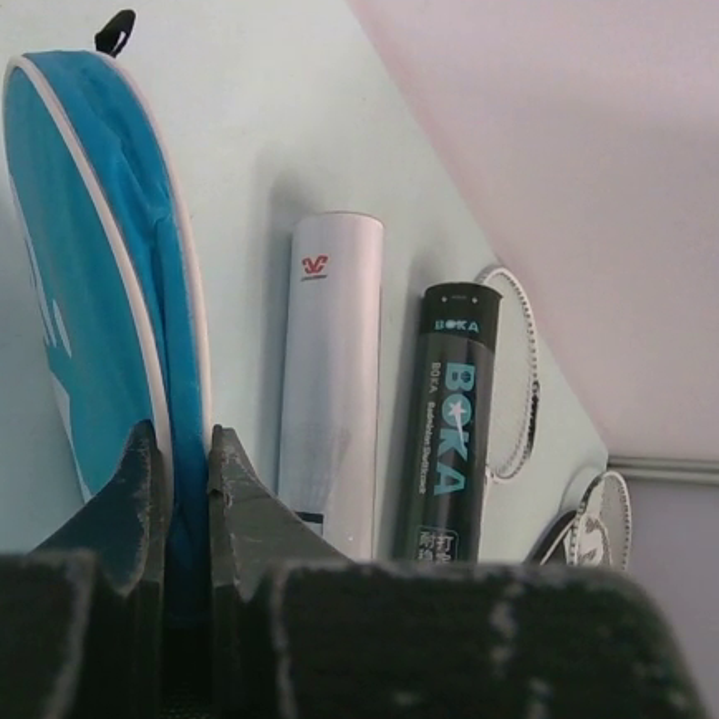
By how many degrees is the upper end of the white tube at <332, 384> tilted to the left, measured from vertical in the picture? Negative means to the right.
-2
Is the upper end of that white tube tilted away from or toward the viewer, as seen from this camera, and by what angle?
5 degrees away
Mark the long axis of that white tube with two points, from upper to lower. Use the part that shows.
<336, 212> and <326, 557>
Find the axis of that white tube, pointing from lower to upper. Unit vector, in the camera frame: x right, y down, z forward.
[0.02, -0.99, 0.13]
